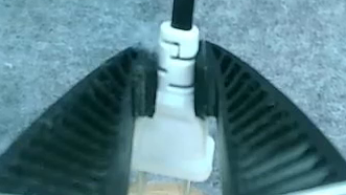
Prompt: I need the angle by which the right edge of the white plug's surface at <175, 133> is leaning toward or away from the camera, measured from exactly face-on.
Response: toward by 6°

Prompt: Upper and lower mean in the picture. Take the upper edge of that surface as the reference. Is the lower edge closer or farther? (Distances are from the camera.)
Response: farther

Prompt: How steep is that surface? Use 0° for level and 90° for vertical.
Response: 9°

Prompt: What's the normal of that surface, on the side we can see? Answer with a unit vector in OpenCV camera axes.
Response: x=-0.08, y=0.55, z=-0.83

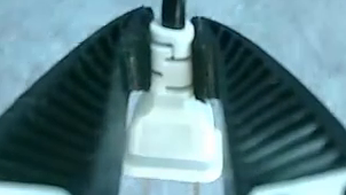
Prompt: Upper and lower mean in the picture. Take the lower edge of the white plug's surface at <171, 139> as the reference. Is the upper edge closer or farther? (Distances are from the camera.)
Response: closer

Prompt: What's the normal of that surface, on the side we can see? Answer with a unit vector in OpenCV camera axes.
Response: x=-0.06, y=0.18, z=-0.98

